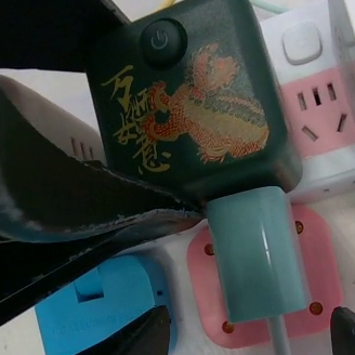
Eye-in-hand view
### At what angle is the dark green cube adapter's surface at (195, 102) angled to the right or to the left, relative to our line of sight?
left by 19°

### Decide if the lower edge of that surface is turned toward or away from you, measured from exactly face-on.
toward

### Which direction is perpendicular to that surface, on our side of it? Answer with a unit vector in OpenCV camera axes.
[-0.35, -0.20, -0.92]

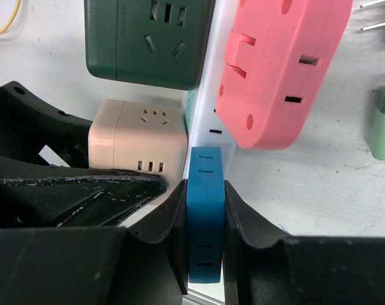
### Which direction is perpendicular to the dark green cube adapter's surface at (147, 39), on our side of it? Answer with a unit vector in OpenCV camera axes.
[-0.02, 0.34, -0.94]

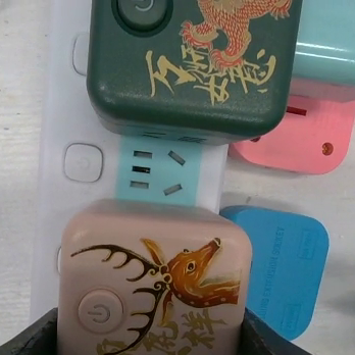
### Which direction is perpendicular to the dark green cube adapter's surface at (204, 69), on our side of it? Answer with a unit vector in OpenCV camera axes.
[0.15, 0.02, -0.99]

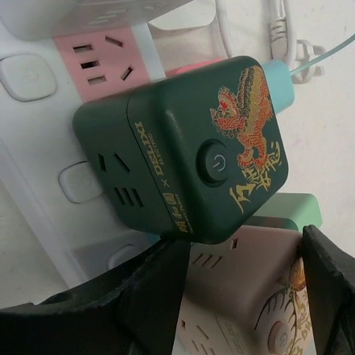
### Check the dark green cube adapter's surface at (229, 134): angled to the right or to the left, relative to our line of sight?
right

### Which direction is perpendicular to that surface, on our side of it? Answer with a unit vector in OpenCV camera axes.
[0.56, 0.03, -0.83]

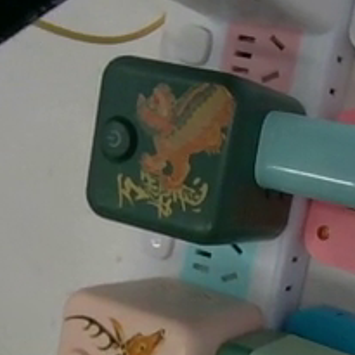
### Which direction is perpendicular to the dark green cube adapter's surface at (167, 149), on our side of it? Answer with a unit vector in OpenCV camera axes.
[-0.53, -0.07, -0.84]

